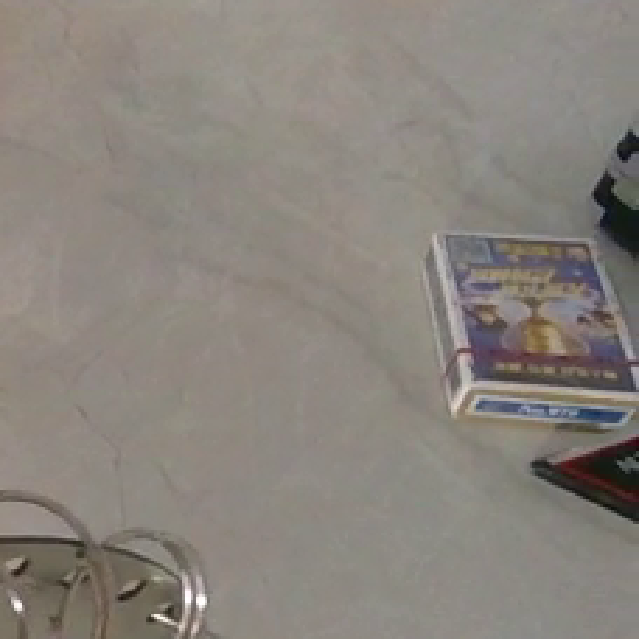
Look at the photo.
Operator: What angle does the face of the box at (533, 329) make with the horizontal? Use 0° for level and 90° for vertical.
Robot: 0 deg
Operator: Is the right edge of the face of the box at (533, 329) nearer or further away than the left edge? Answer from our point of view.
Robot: further away
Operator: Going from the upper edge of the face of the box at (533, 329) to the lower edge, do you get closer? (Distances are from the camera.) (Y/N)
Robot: Y
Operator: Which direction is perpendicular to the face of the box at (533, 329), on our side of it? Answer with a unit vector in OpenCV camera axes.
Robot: (0.22, -0.68, -0.69)
